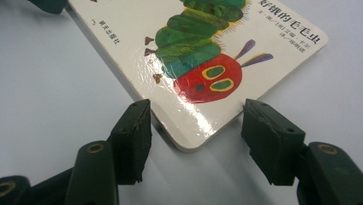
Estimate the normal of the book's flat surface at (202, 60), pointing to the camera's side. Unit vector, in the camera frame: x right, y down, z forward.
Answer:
x=-0.01, y=-0.40, z=-0.92
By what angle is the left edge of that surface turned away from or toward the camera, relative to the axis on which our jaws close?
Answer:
1 degree away from the camera.
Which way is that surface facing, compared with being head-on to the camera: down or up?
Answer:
Up.
